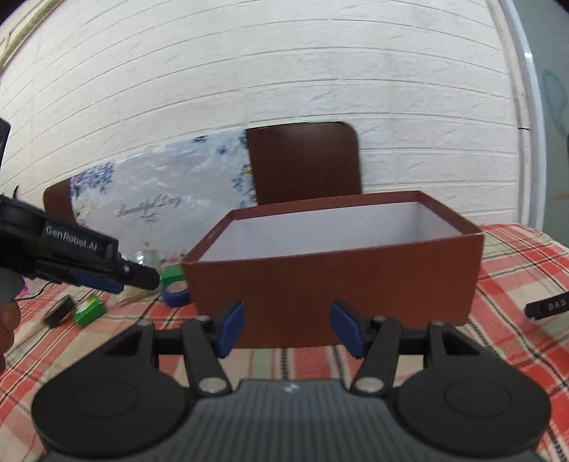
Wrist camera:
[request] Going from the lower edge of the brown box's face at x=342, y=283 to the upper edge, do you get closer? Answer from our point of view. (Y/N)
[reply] Y
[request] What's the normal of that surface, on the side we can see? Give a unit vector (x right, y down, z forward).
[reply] [-0.09, 0.34, -0.94]
